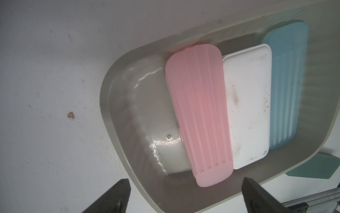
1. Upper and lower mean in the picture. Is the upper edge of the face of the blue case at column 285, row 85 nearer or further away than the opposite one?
nearer
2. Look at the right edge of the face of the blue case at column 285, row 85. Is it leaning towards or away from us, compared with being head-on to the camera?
away
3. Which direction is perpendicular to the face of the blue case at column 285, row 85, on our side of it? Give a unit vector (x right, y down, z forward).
(0.17, 0.30, -0.94)
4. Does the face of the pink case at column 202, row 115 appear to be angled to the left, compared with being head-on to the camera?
no
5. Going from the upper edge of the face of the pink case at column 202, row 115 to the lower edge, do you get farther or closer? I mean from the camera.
farther
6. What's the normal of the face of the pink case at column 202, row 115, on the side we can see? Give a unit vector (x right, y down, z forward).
(0.18, 0.29, -0.94)
